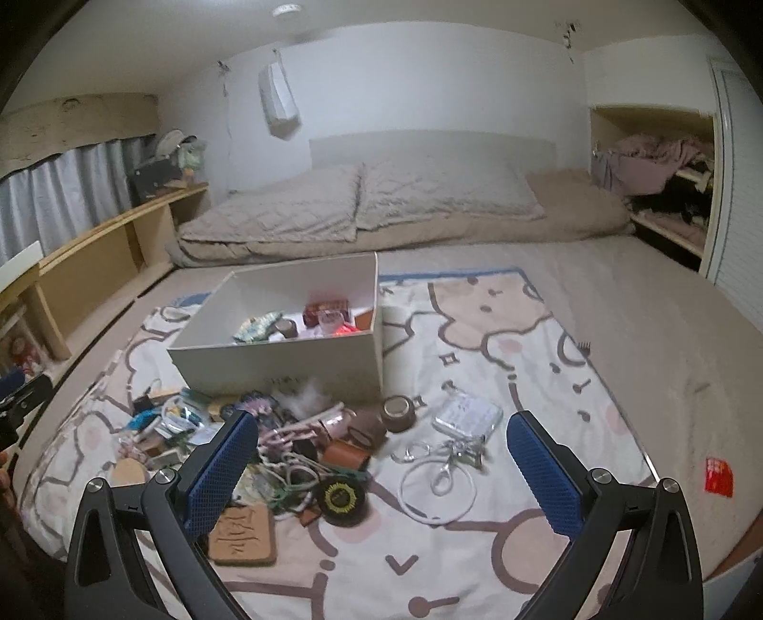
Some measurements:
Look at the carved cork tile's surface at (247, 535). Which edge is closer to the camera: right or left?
right
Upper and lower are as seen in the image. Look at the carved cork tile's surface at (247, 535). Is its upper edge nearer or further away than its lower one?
further away
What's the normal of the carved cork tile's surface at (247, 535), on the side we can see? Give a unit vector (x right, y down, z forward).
x=-0.15, y=-0.84, z=-0.51
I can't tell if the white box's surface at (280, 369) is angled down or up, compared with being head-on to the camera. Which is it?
down
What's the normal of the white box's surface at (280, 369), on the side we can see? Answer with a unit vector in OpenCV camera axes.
x=0.00, y=0.51, z=-0.86
